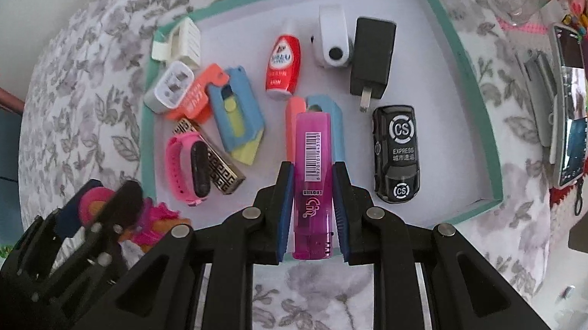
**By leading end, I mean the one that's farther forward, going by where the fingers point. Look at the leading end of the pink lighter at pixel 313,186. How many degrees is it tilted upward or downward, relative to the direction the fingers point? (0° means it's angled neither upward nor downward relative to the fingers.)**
54° up.

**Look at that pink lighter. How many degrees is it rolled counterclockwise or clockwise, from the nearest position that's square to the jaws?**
0°.

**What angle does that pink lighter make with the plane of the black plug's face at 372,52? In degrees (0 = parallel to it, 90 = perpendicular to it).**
11°.

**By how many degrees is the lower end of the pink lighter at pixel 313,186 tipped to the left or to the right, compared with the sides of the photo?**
0°.

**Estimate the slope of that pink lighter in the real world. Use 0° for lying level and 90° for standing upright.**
4°.

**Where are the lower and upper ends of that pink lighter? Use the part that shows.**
313,259 and 313,111

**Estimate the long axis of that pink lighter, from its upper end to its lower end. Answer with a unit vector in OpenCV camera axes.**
(-0.02, 0.99, -0.12)

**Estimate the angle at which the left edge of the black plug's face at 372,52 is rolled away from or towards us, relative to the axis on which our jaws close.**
8° away.

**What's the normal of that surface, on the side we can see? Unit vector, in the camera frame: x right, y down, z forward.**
(-0.20, 0.06, -0.98)

